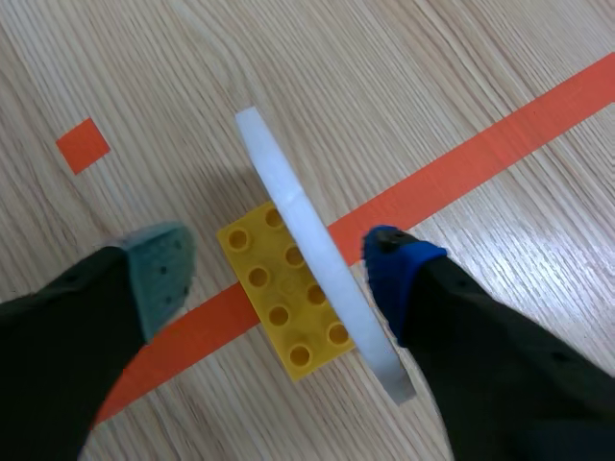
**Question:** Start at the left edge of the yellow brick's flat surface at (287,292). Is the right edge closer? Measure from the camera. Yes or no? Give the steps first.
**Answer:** Normal (right, down, forward): (-0.09, -0.11, -0.99)
Result: yes

